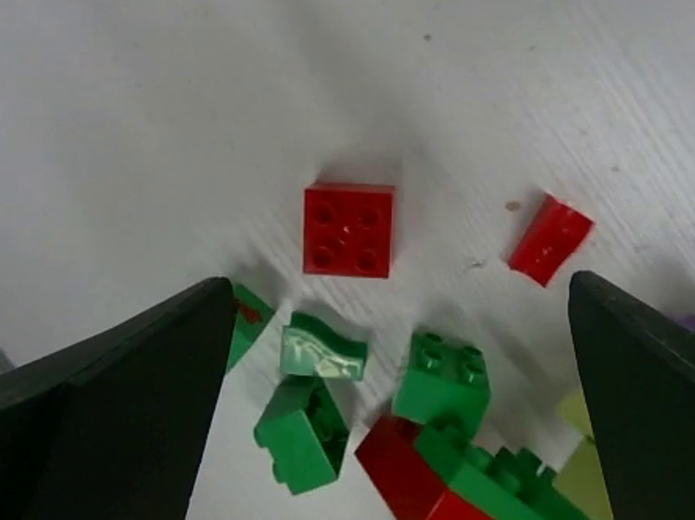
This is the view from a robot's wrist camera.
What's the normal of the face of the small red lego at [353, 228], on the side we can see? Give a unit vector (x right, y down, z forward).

(-0.11, 0.22, -0.97)

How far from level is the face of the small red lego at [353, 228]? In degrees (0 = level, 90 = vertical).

4°

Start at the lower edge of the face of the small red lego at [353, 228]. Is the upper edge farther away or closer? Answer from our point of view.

Closer

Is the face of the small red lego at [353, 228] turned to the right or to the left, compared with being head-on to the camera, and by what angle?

6° to the left

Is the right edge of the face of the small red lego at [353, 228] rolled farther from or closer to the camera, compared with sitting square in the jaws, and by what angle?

1° farther from the camera

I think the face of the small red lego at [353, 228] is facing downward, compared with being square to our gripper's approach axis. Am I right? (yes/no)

No

